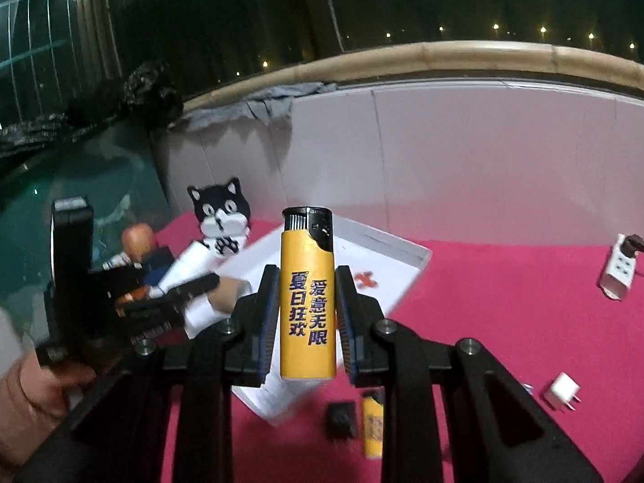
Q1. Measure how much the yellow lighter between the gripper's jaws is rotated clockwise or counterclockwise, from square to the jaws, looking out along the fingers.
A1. 1 degree counterclockwise

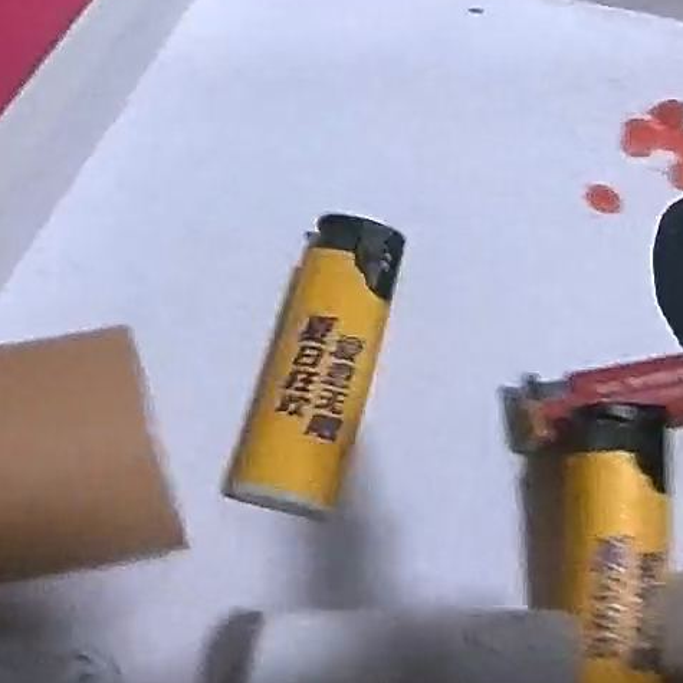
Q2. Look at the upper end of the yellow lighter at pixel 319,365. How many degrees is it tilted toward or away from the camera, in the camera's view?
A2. 25 degrees away from the camera

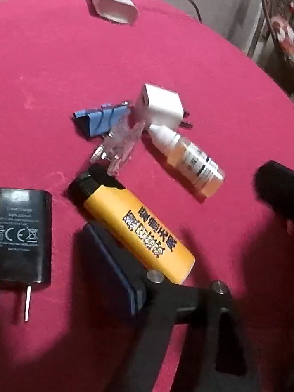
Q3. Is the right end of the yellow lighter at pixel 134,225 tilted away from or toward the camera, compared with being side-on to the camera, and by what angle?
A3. 4 degrees away from the camera

